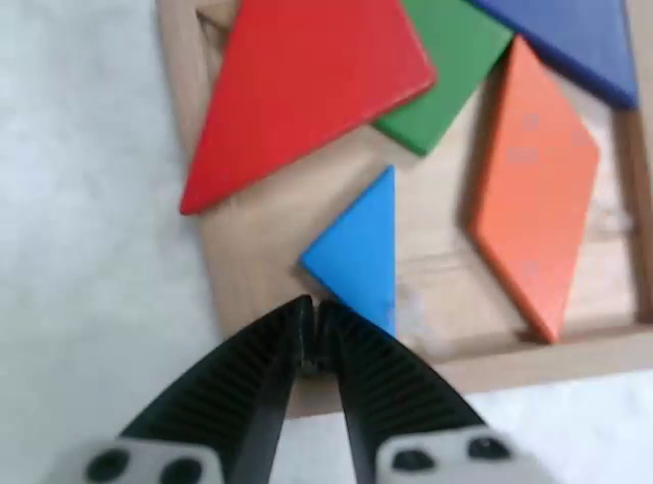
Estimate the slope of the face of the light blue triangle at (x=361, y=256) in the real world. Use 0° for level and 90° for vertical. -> 3°
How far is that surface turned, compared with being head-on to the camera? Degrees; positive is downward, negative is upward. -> 6
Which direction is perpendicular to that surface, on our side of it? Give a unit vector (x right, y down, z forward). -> [-0.07, 0.08, -0.99]
